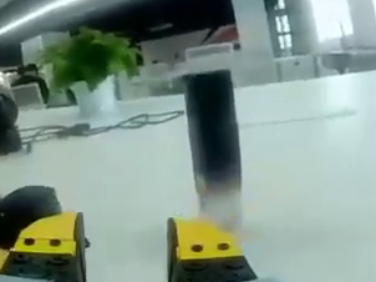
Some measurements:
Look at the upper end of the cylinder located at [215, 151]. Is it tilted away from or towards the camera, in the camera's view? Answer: towards the camera
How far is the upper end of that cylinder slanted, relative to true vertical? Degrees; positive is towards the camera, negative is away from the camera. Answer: -1
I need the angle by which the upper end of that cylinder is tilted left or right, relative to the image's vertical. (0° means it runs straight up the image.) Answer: 7° left
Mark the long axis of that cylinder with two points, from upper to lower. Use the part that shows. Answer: [203, 72] and [223, 230]
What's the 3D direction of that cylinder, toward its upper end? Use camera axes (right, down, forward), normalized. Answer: [-0.16, -0.95, -0.28]
